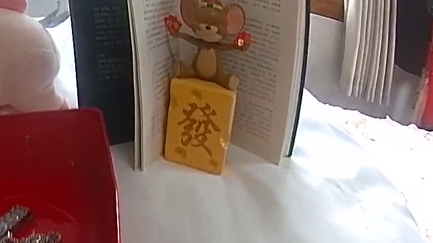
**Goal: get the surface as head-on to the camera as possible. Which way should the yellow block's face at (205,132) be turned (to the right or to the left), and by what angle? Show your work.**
Normal (right, down, forward): x=-0.13, y=0.29, z=-0.95
Result: Turn it to the right by 10 degrees.

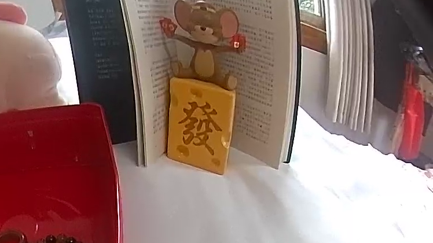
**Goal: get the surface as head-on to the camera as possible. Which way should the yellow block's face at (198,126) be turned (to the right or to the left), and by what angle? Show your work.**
Normal (right, down, forward): x=-0.11, y=0.23, z=-0.97
Result: Turn it to the right by 9 degrees.

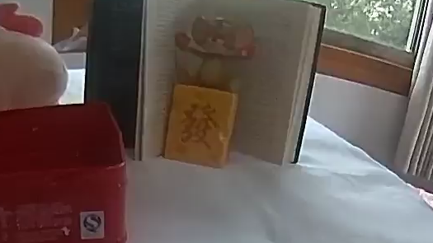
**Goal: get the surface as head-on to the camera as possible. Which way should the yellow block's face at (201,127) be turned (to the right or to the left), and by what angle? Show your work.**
Normal (right, down, forward): x=-0.17, y=0.04, z=-0.98
Result: Turn it to the right by 11 degrees.

